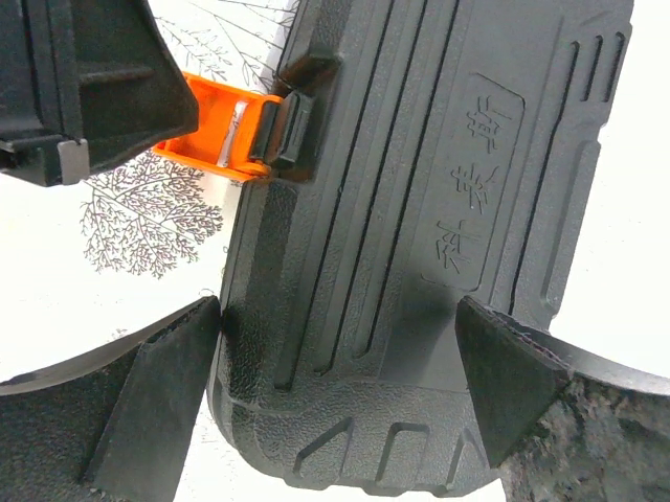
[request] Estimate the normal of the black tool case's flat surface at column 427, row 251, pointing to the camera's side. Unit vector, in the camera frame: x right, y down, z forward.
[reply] x=0.36, y=0.05, z=-0.93
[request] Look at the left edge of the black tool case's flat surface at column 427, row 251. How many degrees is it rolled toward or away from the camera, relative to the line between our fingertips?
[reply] toward by 22 degrees
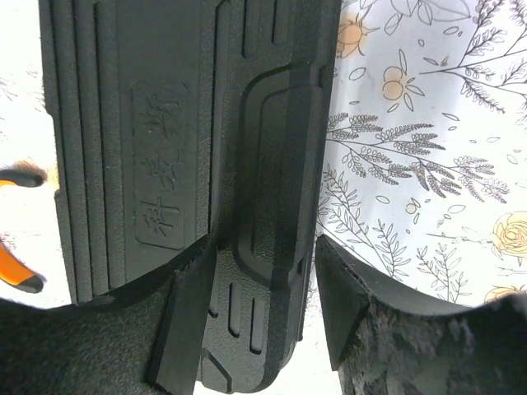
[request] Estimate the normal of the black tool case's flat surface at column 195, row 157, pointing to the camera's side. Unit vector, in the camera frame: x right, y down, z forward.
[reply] x=-0.30, y=0.22, z=-0.93
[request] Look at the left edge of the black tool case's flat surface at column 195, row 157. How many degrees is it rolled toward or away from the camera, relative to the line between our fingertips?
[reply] away by 17 degrees
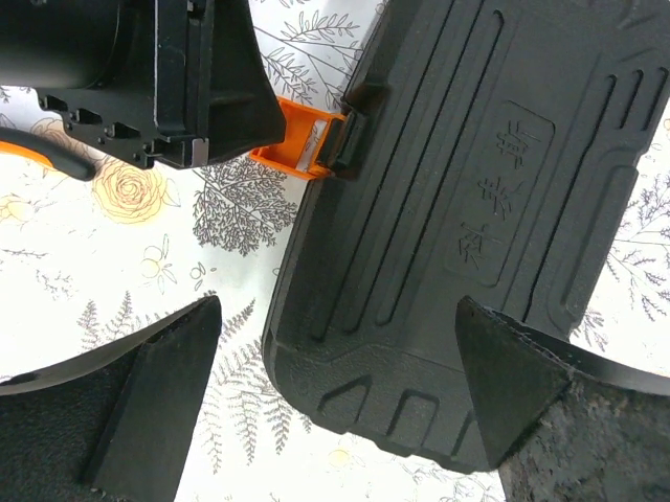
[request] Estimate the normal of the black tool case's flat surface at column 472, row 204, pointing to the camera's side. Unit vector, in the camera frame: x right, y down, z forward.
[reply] x=0.17, y=0.03, z=-0.99
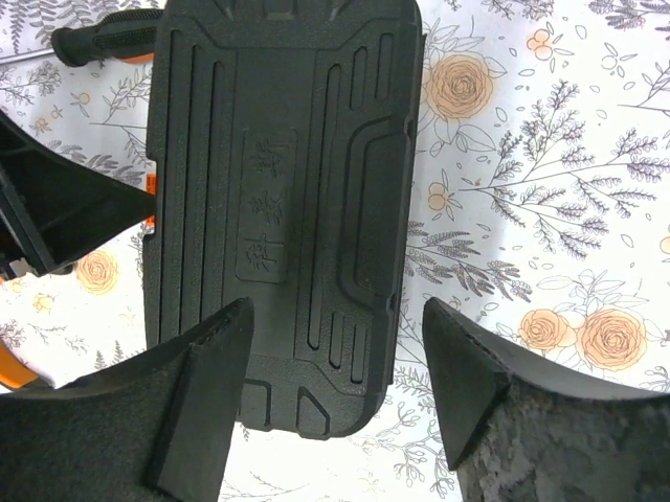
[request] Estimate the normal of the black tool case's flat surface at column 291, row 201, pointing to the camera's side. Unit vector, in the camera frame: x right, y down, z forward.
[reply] x=-0.18, y=0.07, z=-0.98
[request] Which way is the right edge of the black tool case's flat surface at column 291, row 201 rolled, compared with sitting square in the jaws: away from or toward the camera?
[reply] toward
